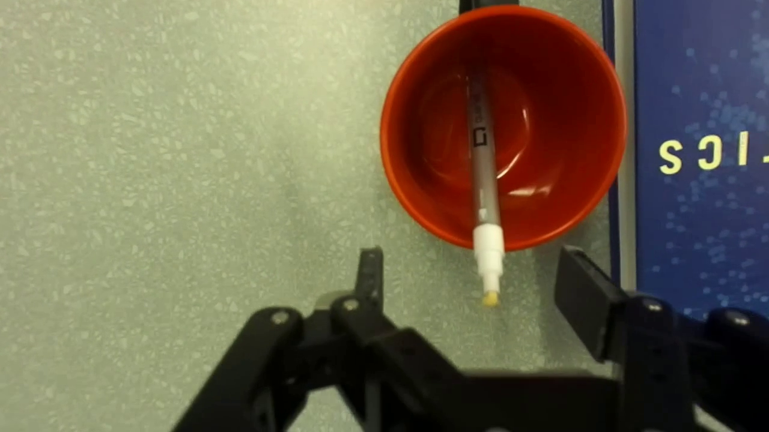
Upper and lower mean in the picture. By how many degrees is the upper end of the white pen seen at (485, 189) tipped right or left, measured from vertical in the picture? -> left by 4°
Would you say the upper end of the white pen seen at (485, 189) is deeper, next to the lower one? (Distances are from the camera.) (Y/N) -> Y
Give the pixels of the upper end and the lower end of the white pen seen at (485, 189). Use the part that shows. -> (477, 69) and (492, 306)
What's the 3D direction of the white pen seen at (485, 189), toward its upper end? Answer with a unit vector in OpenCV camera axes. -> (0.08, -0.83, 0.56)
